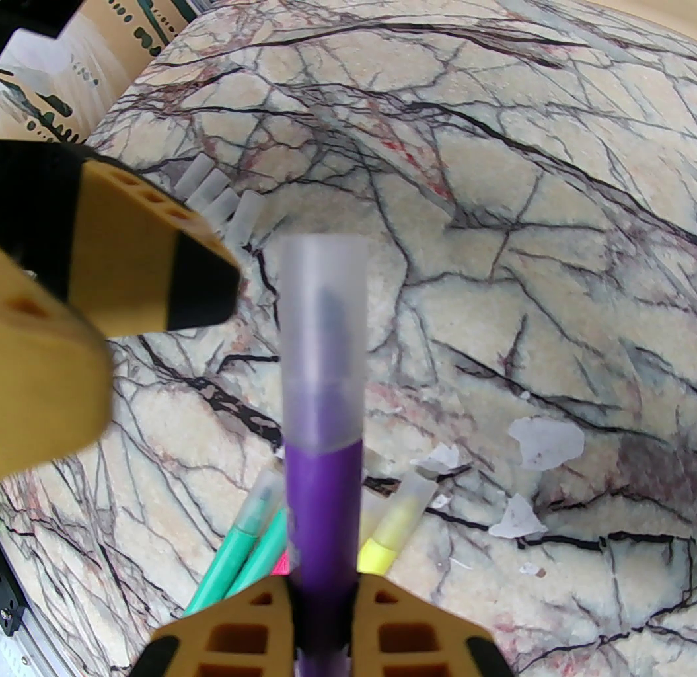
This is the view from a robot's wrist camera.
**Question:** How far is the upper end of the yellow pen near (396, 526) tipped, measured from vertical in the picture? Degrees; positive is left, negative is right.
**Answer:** -33

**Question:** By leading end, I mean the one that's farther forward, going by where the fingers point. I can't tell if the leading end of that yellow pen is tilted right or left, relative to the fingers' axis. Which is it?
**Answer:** Right

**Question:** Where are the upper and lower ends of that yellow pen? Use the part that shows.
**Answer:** (426, 477) and (364, 574)

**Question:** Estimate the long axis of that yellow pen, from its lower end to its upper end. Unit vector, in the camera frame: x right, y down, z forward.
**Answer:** x=0.53, y=-0.78, z=0.33

